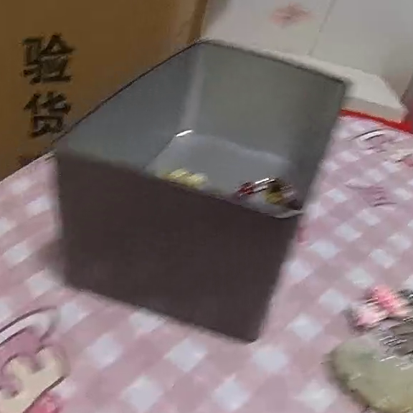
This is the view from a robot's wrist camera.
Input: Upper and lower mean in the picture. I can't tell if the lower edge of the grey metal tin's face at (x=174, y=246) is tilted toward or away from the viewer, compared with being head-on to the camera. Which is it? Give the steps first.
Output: Normal (right, down, forward): (-0.34, 0.54, -0.77)
Result: away
